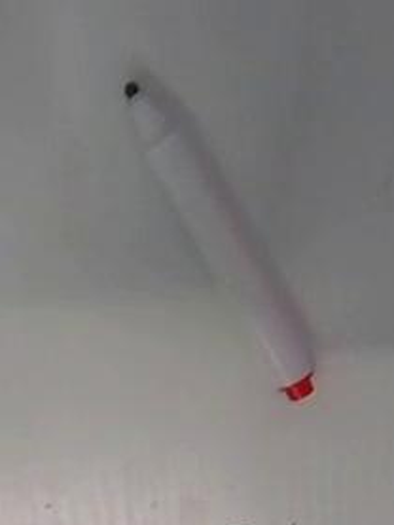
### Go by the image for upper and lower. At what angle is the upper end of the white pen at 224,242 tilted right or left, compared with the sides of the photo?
Left by 32 deg.

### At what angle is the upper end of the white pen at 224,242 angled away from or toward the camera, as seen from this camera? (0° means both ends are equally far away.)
Toward by 4 deg.

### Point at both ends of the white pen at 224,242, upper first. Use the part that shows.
127,85 and 315,391

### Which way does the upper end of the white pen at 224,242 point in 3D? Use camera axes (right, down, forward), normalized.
[-0.54, -0.84, -0.07]

